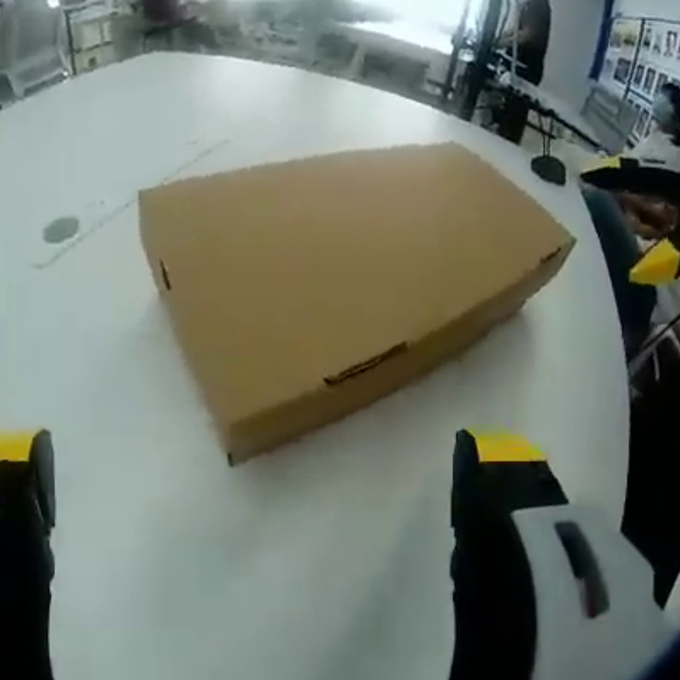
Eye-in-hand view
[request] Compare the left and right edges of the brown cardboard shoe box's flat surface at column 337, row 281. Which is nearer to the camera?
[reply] left
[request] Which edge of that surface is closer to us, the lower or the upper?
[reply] lower
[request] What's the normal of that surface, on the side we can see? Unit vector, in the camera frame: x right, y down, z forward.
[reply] (0.22, -0.54, -0.81)
